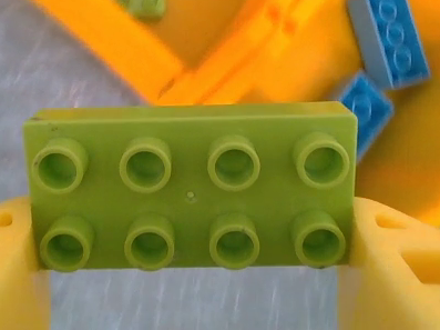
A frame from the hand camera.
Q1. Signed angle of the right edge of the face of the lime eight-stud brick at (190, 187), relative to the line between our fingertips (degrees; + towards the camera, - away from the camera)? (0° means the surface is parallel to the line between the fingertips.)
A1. 0

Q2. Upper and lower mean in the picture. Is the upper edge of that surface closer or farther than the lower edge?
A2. Closer

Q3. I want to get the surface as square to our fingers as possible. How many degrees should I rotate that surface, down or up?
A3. Turn it down by 19°

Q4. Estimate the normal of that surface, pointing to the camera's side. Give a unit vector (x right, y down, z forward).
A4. x=0.05, y=0.35, z=-0.94

